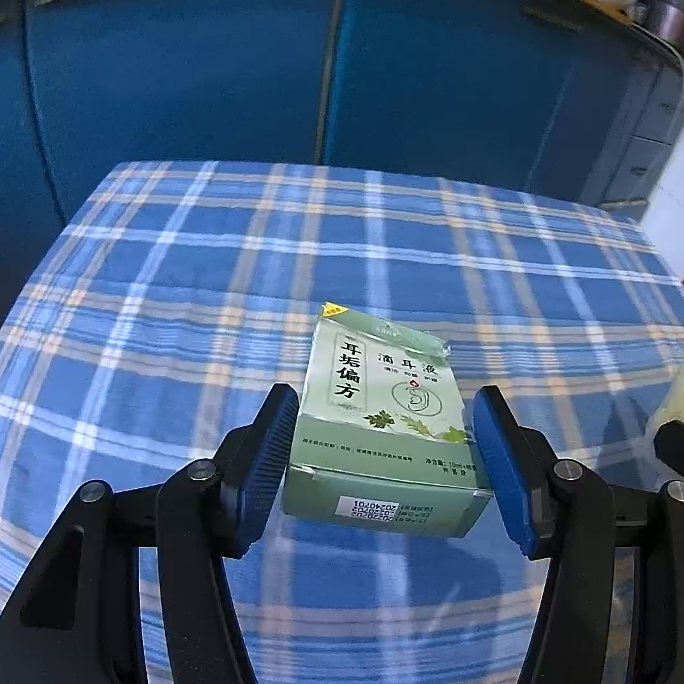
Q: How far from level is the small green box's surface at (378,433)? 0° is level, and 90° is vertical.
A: 17°.
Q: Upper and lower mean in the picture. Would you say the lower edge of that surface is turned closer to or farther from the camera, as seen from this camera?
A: Closer to the camera.
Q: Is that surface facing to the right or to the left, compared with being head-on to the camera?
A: To the right.
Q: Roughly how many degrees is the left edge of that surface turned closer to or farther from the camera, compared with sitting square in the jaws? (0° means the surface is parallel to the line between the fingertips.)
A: 13° closer to the camera.
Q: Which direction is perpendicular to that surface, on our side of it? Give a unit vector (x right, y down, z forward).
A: [0.18, -0.79, -0.59]
